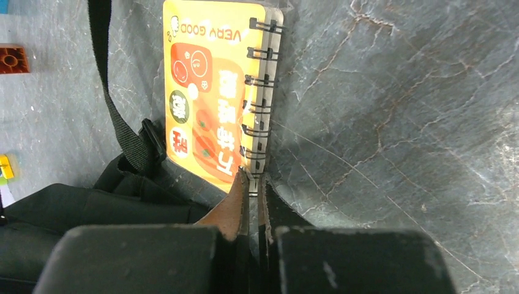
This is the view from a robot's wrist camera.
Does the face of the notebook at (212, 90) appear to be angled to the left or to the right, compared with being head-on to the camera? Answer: Left
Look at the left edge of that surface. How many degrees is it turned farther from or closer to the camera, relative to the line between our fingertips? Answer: 37° farther
